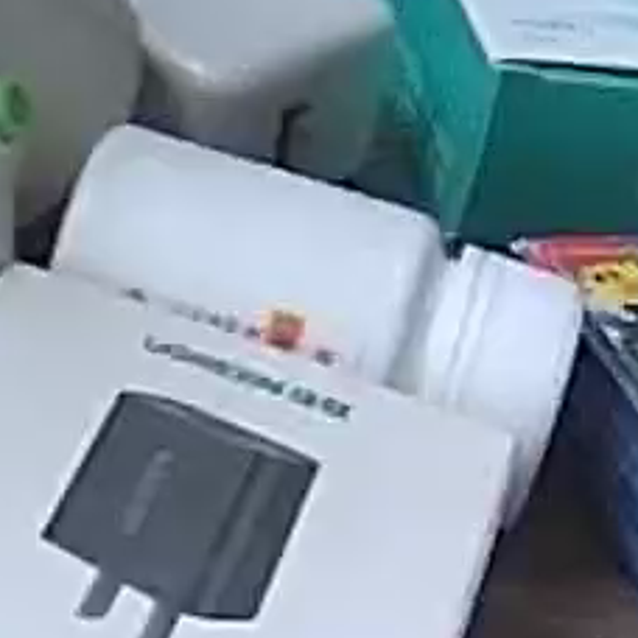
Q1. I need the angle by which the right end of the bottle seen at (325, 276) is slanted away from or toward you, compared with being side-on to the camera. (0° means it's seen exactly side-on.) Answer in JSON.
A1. {"direction": "toward", "degrees": 7}

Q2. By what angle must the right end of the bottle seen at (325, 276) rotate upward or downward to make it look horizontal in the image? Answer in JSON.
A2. {"turn": "up", "degrees": 22}

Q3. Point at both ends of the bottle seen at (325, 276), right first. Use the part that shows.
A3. (571, 378) and (76, 180)

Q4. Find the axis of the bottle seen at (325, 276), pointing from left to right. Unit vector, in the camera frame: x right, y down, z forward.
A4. [0.92, 0.36, -0.12]

